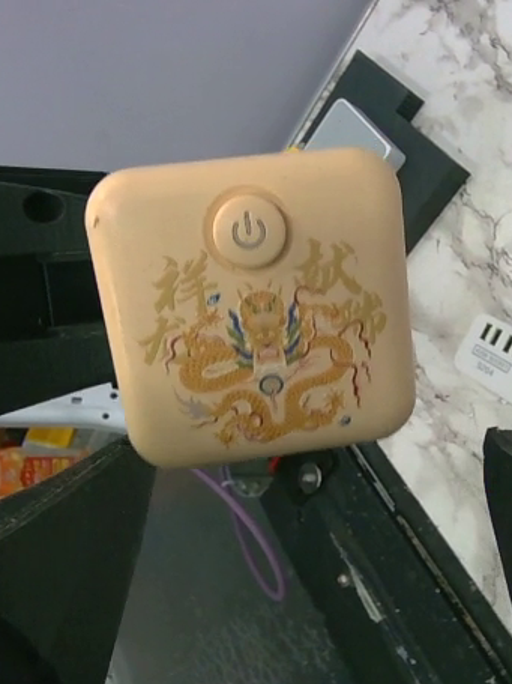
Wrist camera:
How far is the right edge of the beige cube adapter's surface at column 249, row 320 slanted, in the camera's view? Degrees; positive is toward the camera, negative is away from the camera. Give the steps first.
Normal (right, down, forward): (-0.04, 0.19, -0.98)
Result: 3
